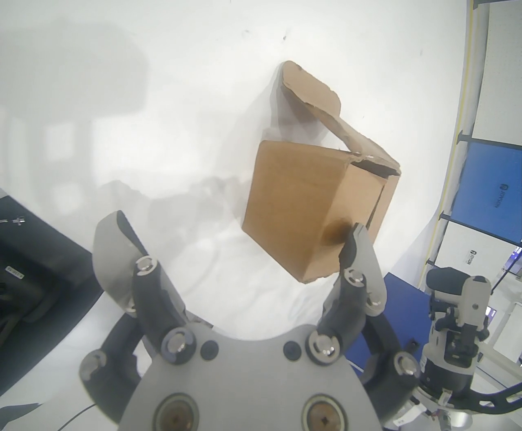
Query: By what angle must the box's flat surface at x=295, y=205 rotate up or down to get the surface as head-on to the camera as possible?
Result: turn it up by 1 degree
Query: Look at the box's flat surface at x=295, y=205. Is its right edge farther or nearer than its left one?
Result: nearer
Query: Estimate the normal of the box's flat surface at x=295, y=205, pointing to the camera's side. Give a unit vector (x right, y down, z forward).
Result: x=-0.74, y=0.06, z=-0.67
